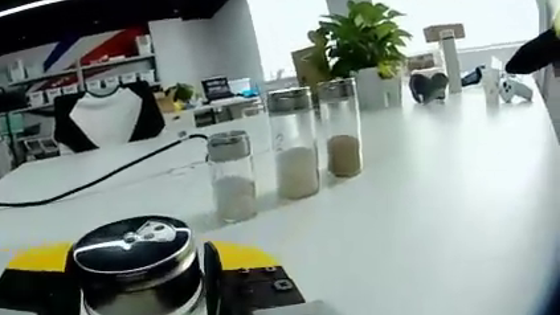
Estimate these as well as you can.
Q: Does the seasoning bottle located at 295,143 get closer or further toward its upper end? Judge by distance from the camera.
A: Closer.
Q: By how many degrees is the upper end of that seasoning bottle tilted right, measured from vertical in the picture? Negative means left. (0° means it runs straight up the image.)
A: -6
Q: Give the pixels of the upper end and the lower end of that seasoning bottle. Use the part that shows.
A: 287,88 and 298,198
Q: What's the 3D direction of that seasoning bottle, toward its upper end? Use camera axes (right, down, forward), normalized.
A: (-0.11, -0.96, -0.27)
